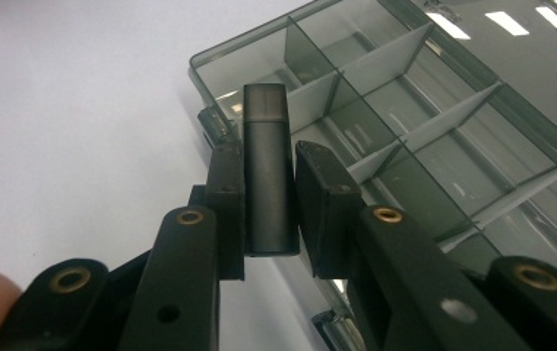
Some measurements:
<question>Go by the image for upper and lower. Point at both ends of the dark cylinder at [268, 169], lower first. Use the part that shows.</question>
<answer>[273, 256] and [262, 83]</answer>
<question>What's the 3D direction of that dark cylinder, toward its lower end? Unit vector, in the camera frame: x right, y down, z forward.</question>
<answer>(0.07, 0.90, -0.43)</answer>
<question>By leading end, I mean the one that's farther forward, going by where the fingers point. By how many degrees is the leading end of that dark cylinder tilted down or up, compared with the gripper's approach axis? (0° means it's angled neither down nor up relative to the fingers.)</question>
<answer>up by 46 deg</answer>
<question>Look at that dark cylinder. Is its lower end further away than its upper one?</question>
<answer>no</answer>
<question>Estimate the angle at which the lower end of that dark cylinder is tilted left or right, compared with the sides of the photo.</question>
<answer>right by 4 deg</answer>
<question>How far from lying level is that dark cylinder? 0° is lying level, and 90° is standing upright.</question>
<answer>4 deg</answer>
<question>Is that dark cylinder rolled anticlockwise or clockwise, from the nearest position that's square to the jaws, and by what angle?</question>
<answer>anticlockwise by 2 deg</answer>
